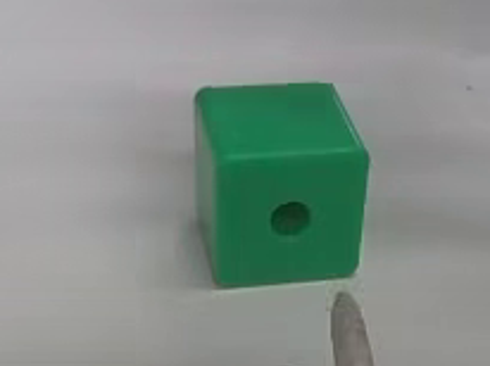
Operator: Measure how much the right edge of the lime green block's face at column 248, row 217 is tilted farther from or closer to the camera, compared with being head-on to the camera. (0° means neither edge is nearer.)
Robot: 12 deg farther from the camera.
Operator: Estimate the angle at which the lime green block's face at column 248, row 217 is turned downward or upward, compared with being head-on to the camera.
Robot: 29 deg downward.
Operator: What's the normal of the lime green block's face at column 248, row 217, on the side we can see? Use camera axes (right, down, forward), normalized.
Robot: [0.18, 0.45, -0.87]
